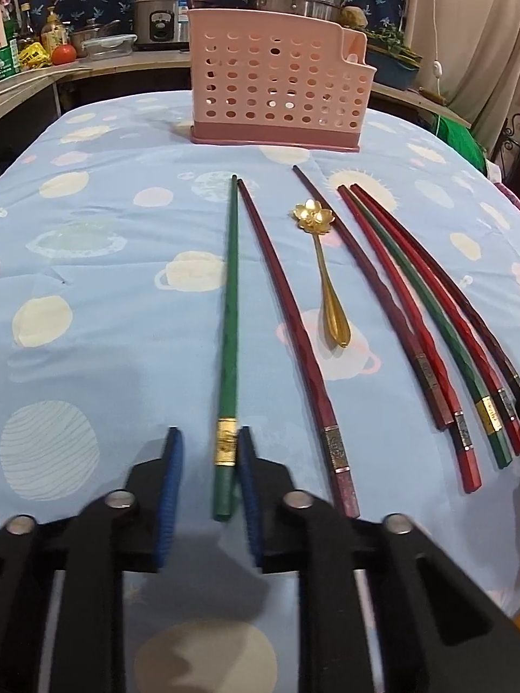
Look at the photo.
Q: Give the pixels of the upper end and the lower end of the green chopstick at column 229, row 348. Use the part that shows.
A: column 233, row 175 and column 221, row 521
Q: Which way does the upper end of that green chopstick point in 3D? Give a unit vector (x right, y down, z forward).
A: [-0.02, -0.83, 0.56]
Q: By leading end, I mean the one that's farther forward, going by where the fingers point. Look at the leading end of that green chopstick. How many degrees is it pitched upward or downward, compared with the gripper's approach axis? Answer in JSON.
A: {"direction": "up", "degrees": 41}
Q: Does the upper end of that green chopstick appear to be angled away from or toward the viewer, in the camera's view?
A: away
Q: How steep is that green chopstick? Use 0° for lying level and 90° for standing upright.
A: 1°
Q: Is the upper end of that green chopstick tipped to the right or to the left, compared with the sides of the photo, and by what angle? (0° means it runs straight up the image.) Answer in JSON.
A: {"direction": "right", "degrees": 2}
